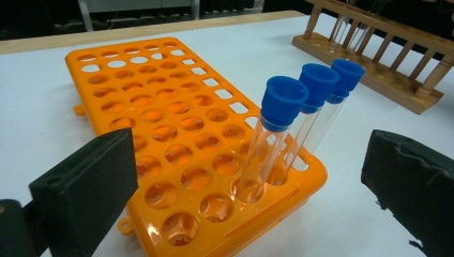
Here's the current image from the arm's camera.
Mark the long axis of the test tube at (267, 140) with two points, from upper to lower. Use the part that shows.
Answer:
(291, 78) and (244, 202)
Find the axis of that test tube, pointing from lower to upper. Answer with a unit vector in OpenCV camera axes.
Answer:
[0.13, -0.71, -0.69]
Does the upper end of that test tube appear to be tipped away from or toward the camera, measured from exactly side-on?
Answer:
toward the camera
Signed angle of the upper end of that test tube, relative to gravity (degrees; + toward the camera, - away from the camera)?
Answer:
1
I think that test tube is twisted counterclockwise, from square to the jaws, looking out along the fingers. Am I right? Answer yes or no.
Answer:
no
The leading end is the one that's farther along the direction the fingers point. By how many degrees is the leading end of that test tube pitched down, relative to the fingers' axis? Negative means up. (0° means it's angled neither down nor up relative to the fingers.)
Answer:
64
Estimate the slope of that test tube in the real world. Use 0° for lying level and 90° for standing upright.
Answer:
89°
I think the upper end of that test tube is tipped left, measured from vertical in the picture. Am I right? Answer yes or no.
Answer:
no
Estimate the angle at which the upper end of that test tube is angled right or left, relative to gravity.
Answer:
1° right
